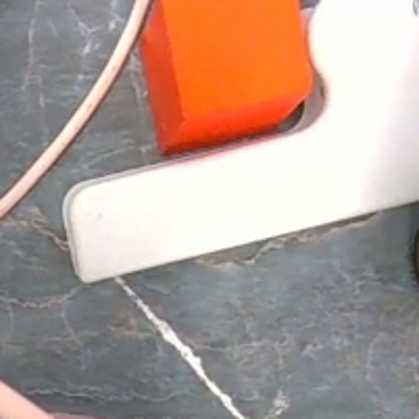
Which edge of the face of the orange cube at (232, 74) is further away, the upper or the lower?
the upper edge
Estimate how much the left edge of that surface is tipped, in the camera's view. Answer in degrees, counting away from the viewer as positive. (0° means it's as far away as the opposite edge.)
-14
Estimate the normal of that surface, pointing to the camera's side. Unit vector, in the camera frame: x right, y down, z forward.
x=0.22, y=-0.17, z=-0.96
